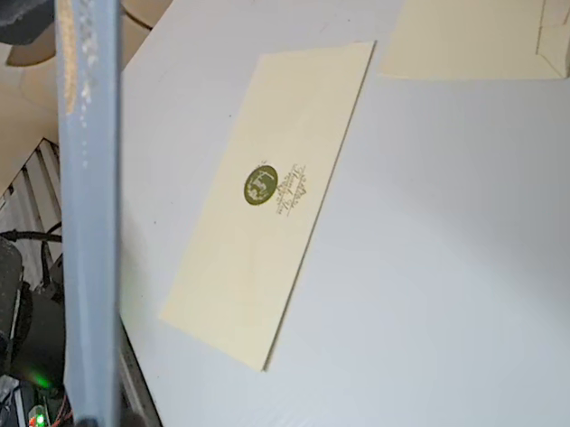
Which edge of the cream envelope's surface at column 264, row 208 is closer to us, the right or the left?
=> Right.
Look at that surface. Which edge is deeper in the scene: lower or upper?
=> Upper.
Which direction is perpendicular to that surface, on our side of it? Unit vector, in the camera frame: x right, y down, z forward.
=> [-0.60, -0.40, -0.69]
